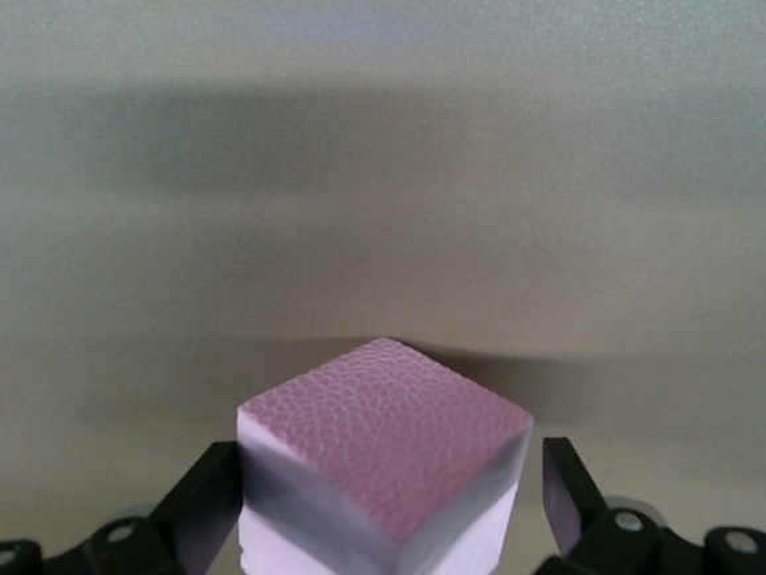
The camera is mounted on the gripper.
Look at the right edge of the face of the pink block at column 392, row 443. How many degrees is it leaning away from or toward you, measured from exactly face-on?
away from me by 6 deg

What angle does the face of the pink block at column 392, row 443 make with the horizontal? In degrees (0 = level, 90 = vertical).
86 deg

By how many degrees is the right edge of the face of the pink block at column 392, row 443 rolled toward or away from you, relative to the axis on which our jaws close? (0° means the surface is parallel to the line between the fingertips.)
away from me by 7 deg

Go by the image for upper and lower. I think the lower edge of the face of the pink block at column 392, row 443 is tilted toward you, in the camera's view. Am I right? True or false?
true

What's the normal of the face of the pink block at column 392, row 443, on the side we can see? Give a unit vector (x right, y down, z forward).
[0.07, -0.87, -0.49]

